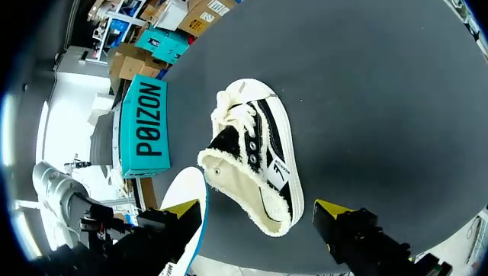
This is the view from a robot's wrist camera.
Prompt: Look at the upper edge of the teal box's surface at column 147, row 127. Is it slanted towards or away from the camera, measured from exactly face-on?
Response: Away

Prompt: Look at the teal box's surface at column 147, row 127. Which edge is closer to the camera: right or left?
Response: Left

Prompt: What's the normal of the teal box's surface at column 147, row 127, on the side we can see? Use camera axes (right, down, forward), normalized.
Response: (0.76, -0.30, -0.57)

